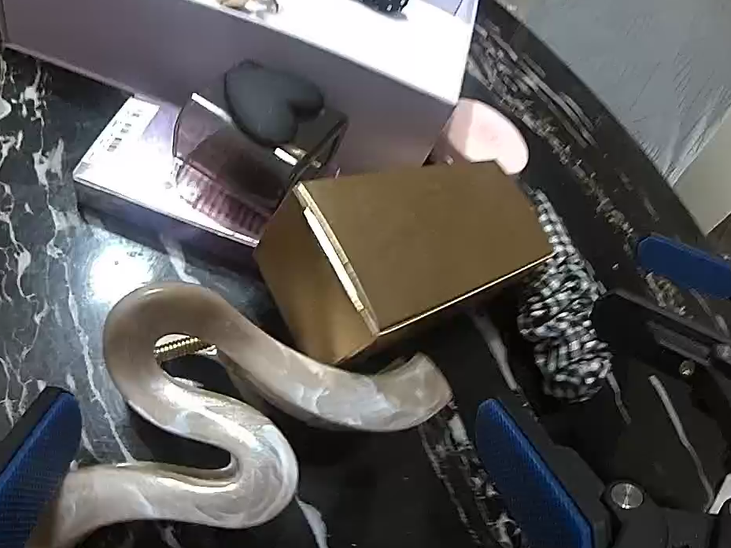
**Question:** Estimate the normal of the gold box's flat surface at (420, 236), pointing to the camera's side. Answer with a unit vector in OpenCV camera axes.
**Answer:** (0.52, -0.42, -0.75)

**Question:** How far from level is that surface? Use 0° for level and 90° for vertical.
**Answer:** 12 deg

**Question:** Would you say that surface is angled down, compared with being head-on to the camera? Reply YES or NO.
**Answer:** NO

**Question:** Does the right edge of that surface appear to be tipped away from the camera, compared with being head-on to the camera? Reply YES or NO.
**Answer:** YES

